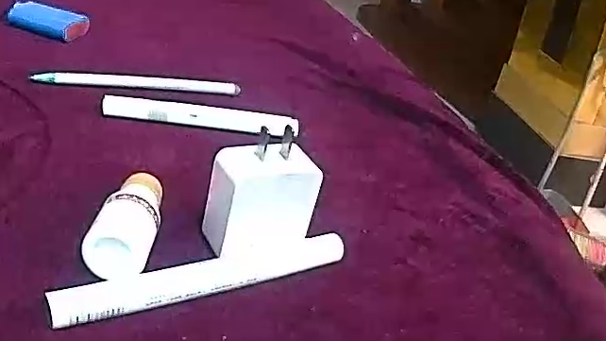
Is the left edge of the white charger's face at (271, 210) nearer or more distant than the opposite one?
nearer

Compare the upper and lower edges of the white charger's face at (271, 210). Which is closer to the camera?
upper

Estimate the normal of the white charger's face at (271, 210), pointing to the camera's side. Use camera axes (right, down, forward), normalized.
x=0.49, y=0.46, z=-0.74

